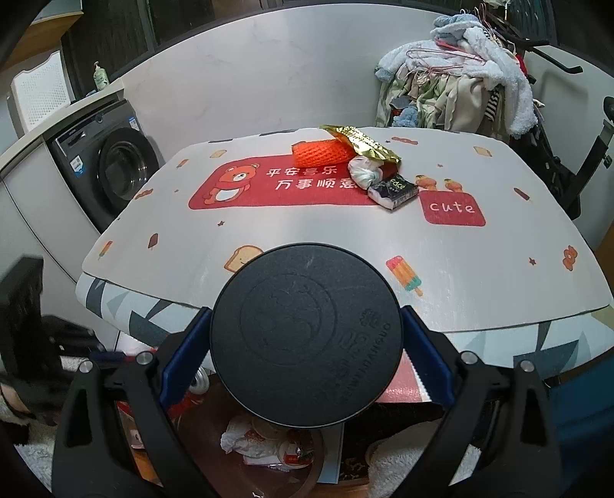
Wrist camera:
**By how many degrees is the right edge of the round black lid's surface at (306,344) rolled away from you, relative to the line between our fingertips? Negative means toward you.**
-3

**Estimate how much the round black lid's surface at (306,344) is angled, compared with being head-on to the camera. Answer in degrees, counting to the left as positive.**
3

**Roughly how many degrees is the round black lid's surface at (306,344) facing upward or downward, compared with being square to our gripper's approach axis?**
43° up.

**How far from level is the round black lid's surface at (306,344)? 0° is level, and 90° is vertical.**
16°.

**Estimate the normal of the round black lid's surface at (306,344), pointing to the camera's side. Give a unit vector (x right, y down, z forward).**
x=-0.05, y=-0.46, z=-0.88

